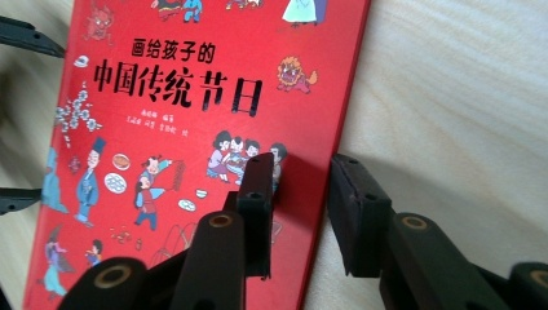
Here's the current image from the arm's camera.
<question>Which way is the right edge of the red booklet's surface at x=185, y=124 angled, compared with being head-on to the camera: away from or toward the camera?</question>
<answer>toward the camera</answer>
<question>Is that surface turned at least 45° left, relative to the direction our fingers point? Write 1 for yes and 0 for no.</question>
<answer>0</answer>
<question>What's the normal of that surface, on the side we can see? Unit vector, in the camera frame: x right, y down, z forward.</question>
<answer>x=-0.37, y=-0.02, z=-0.93</answer>
